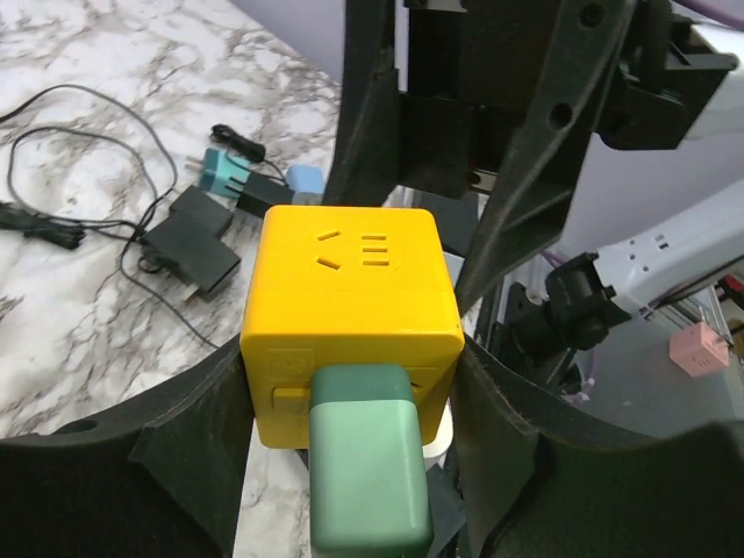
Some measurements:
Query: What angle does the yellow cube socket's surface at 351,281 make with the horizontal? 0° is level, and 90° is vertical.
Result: 26°
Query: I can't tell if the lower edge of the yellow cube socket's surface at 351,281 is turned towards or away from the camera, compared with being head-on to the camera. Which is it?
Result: Towards the camera
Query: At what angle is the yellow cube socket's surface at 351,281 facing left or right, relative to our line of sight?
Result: Right by 2°
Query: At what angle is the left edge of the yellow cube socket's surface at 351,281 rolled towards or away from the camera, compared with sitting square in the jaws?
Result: Towards the camera by 4°
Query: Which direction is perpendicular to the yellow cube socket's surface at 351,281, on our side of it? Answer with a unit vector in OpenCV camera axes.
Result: (0.06, -0.72, -0.69)
